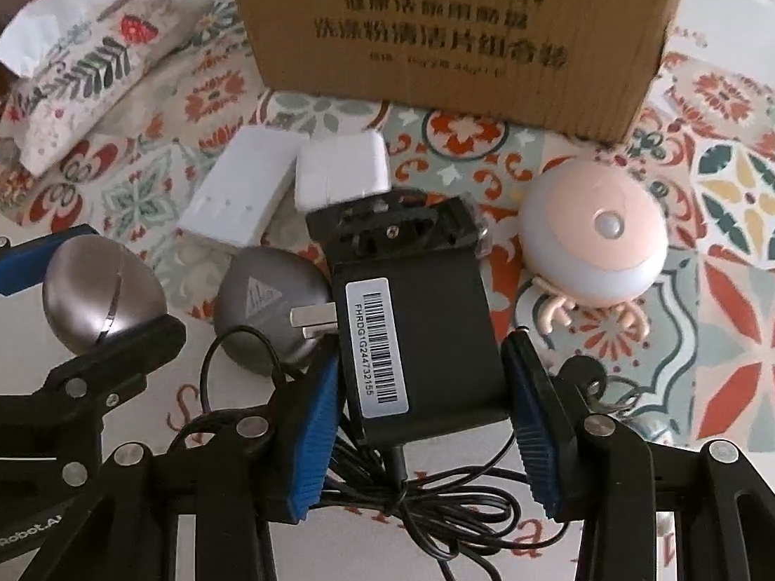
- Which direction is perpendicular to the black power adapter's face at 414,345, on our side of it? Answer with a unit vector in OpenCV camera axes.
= [-0.08, -0.33, -0.94]
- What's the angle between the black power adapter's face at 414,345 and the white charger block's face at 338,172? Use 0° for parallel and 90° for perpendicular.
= 6°
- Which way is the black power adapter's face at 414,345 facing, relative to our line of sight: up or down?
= up
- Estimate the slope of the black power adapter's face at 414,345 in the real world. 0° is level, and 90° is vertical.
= 5°
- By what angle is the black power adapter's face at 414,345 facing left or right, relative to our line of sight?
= 1° left
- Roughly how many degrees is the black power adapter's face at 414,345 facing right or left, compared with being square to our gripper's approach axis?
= 0°
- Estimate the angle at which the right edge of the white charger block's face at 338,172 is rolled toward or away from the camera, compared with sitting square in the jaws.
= 5° toward
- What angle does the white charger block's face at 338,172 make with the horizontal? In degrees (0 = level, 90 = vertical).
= 2°
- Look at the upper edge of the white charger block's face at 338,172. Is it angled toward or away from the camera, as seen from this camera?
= away
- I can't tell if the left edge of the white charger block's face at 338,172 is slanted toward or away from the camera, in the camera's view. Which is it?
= away
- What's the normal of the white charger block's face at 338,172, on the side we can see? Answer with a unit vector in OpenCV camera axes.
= [-0.16, -0.39, -0.91]
